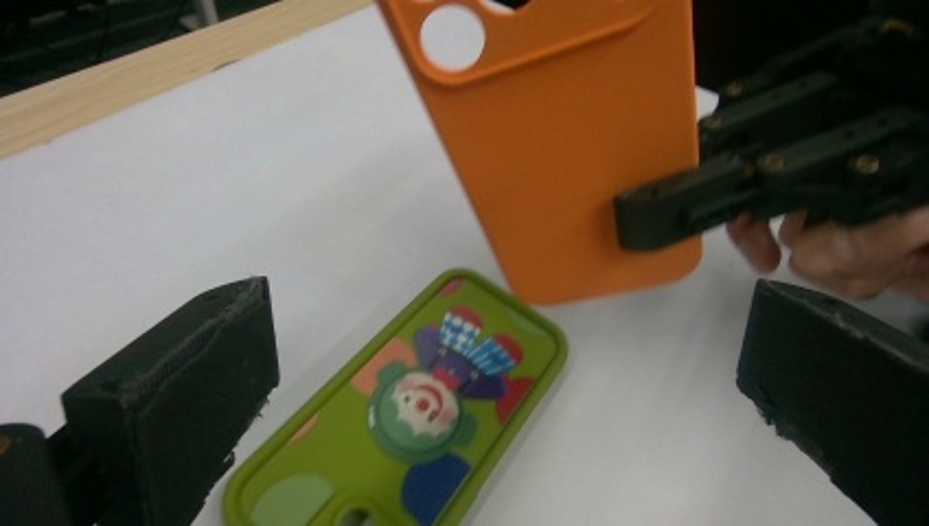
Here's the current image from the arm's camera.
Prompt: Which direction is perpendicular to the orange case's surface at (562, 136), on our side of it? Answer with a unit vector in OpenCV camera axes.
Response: x=-0.04, y=0.70, z=-0.71

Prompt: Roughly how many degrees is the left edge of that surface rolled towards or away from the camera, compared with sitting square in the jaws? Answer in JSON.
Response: {"direction": "away", "degrees": 2}

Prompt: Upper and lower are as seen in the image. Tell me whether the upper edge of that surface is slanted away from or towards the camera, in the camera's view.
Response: towards

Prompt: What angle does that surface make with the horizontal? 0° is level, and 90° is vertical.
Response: 84°

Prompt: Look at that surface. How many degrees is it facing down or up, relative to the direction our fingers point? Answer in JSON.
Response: {"direction": "down", "degrees": 27}

